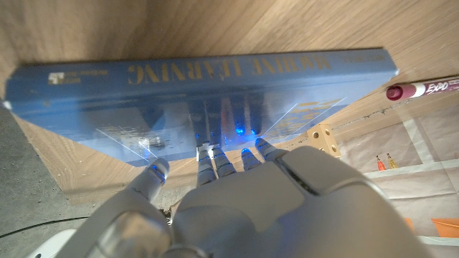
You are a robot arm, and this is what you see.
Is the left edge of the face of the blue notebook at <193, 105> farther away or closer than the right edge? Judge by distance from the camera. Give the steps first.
Normal (right, down, forward): (0.21, 0.91, -0.37)
Result: Closer

